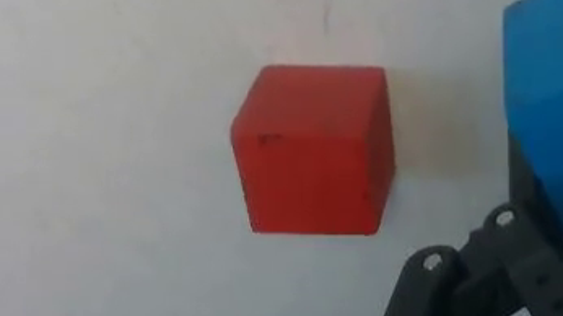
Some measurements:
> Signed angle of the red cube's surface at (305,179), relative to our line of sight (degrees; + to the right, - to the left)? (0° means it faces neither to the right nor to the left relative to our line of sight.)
-17
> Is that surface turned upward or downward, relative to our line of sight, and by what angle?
37° down
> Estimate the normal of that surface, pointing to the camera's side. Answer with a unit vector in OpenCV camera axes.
x=-0.25, y=0.56, z=-0.79
